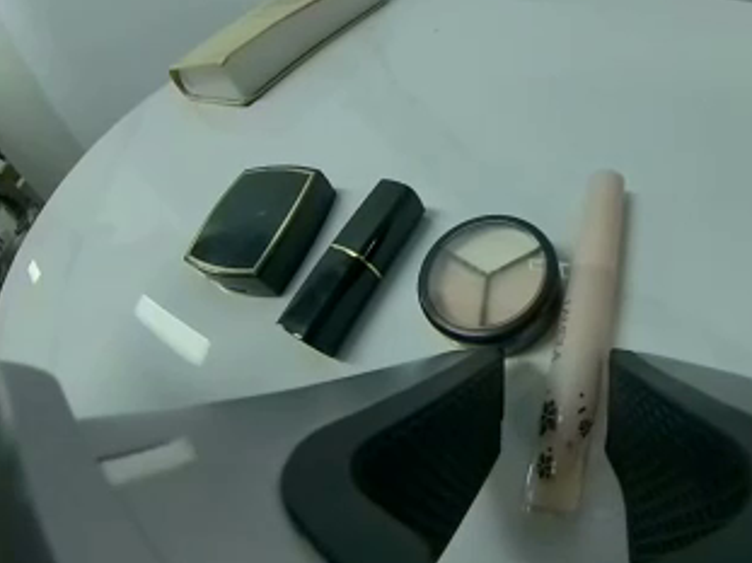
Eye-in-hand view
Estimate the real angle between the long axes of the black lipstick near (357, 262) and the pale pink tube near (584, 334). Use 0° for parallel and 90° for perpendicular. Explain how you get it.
Ends: lower (305, 343); upper (408, 187)
Axis, upper to lower (right, down, forward): (-0.51, 0.84, -0.16)
Other ends: upper (609, 171); lower (551, 513)
Other axis, lower to upper: (0.41, -0.88, 0.25)
Result: 8 degrees
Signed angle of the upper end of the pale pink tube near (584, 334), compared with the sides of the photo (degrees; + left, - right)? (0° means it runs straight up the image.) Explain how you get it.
Ends: upper (609, 171); lower (551, 513)
Result: -10
